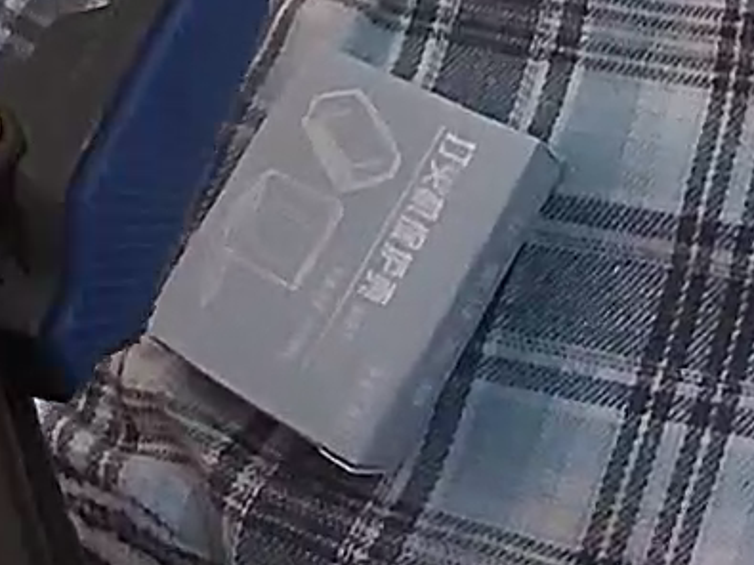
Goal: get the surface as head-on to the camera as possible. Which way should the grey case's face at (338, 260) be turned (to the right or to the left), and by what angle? turn it to the right by 20°
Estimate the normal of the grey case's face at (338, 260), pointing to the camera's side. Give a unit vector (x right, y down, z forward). [-0.31, -0.20, -0.93]
